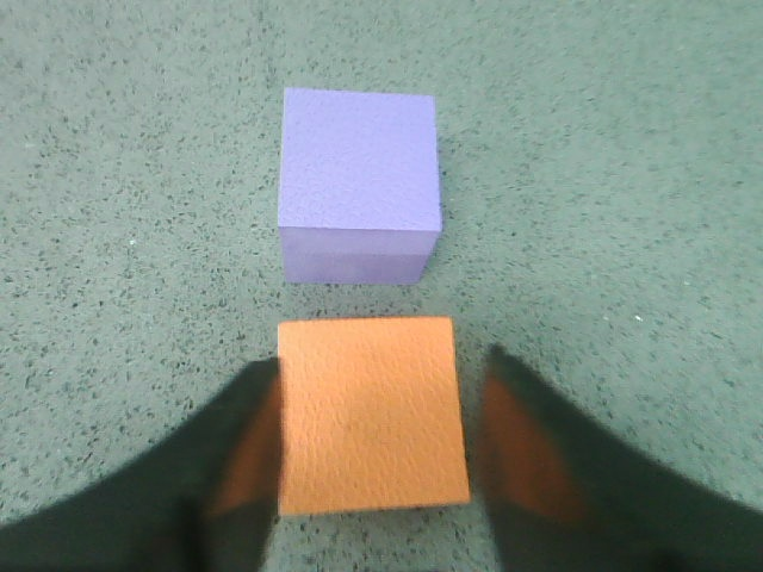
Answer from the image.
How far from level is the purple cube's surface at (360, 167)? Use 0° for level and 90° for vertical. 2°
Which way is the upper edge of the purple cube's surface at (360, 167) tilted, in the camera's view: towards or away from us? Away
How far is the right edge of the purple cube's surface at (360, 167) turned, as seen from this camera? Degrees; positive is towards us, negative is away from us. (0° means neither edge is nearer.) -2
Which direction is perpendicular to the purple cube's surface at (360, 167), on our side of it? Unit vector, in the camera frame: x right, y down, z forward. x=0.07, y=-0.30, z=-0.95
